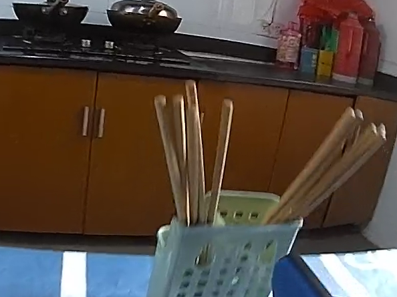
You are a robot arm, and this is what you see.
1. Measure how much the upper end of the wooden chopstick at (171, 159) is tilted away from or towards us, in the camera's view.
Towards us by 40°
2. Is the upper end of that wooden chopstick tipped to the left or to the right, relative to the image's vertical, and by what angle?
To the left by 11°
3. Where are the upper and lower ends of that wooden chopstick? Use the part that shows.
(158, 95) and (184, 223)
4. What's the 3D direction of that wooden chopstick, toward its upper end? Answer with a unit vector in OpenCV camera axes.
[-0.12, -0.78, -0.61]
